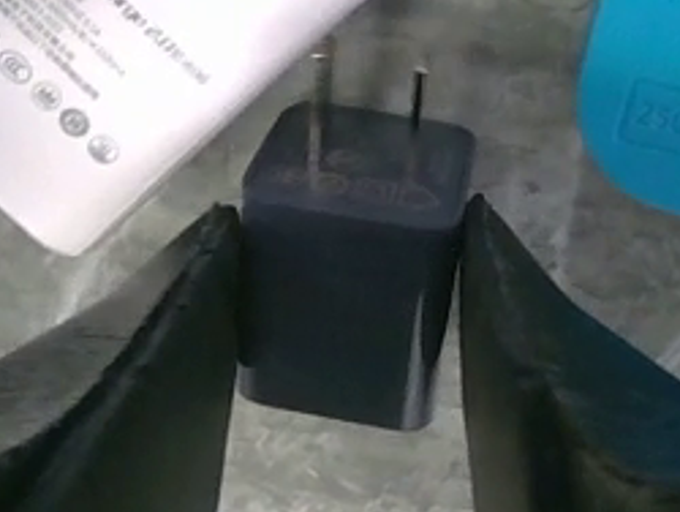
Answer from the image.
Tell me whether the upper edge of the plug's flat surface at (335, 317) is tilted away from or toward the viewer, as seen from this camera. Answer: Toward.
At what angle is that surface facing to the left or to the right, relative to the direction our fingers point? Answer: Left by 10°.
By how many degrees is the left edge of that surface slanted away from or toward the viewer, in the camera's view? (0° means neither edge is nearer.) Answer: Away by 15°.
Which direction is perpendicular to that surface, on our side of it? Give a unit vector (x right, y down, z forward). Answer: (-0.21, 0.54, -0.81)
